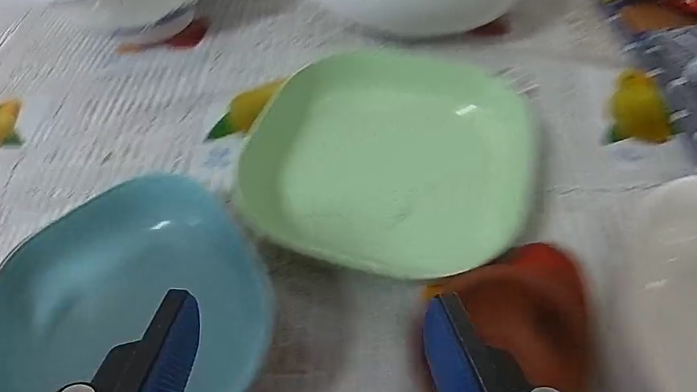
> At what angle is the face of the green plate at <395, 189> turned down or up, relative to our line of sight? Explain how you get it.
Normal (right, down, forward): [-0.06, -0.61, -0.79]
Result: up by 39 deg
